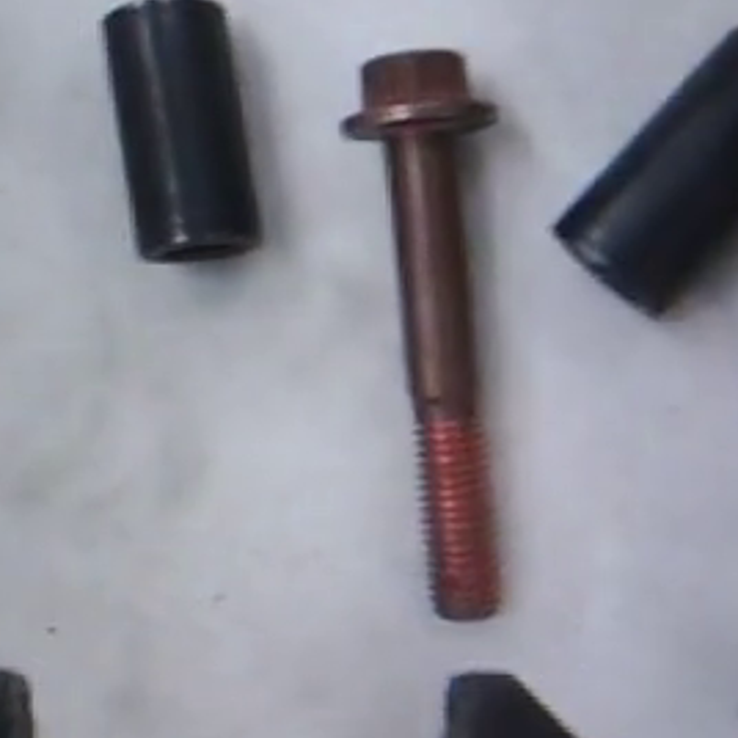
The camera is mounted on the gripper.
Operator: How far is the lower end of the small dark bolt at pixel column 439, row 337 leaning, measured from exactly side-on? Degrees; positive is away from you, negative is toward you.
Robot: 1
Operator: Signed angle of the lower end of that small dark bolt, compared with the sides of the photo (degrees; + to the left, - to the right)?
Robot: -6
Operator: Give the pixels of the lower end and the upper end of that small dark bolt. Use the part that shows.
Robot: column 471, row 619 and column 407, row 52
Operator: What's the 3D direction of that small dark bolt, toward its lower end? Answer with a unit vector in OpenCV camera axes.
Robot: [0.11, 0.99, 0.04]
